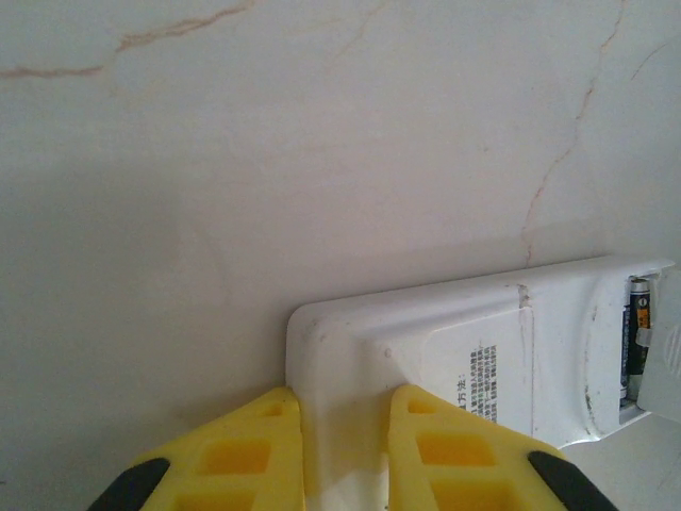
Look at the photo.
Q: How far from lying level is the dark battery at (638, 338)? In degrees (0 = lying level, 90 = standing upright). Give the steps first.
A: Ends: lower (633, 399); upper (642, 278)
Axis, upper to lower (right, down, forward): (-0.01, 1.00, 0.09)
Up: (0.49, 0.08, -0.87)
Result: 0°
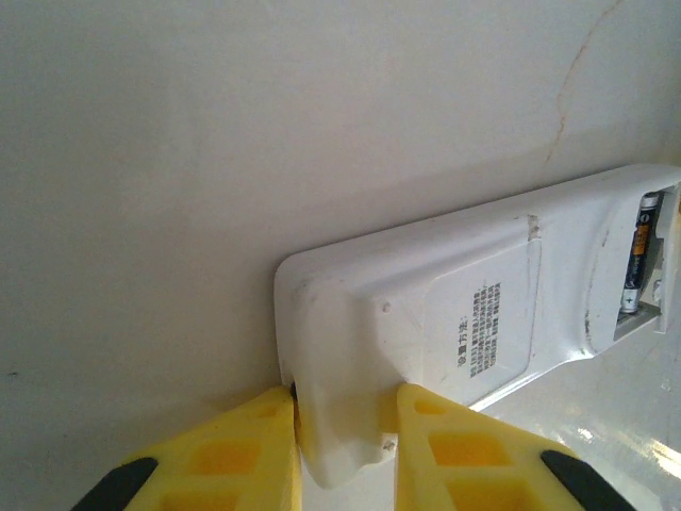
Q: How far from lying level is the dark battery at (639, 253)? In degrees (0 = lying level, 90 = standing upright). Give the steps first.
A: Ends: upper (651, 192); lower (627, 313)
Axis, lower to upper (right, down, forward): (0.04, -0.97, -0.22)
Up: (0.52, 0.28, -0.81)
Result: 4°
